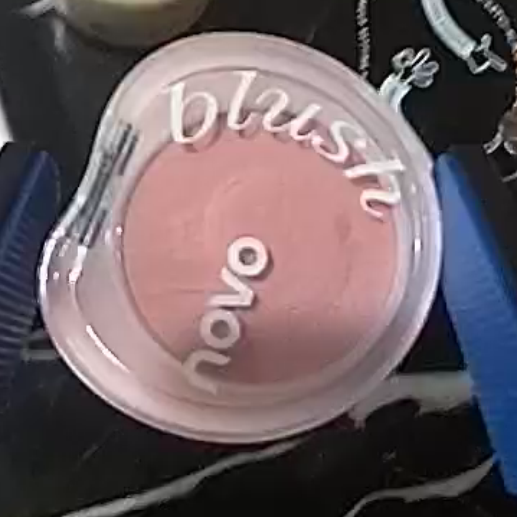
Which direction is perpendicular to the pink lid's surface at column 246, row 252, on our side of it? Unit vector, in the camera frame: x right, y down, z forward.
(0.19, 0.02, -0.98)

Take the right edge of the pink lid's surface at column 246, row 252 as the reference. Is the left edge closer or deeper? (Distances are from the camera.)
Closer.

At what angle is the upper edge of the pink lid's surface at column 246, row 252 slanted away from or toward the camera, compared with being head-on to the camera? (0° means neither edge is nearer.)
Toward by 1 deg.

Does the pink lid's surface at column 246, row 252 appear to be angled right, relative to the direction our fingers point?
Yes.

